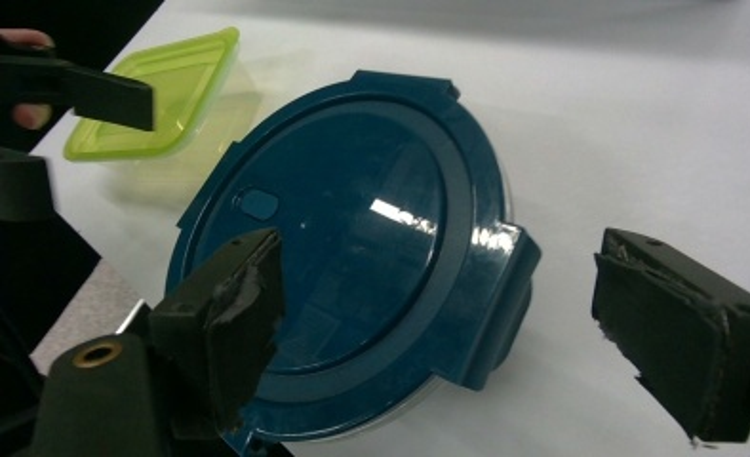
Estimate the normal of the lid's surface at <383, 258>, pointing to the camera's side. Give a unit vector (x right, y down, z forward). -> (-0.44, -0.41, -0.80)
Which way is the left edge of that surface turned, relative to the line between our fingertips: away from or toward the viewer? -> away from the viewer
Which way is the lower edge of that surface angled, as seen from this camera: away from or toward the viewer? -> toward the viewer
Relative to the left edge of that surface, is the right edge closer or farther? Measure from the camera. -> closer
